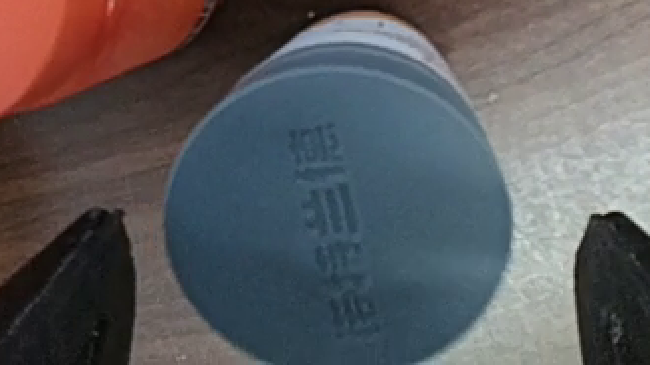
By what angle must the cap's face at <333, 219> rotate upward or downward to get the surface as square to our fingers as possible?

turn it downward by 30 degrees

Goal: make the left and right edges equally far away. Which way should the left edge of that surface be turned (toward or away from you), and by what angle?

turn it toward me by 4 degrees

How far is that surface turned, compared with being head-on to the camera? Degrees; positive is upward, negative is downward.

-21

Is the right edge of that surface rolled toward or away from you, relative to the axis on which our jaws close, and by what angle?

toward me by 2 degrees

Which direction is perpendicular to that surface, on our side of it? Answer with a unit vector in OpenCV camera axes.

[-0.09, 0.31, -0.95]

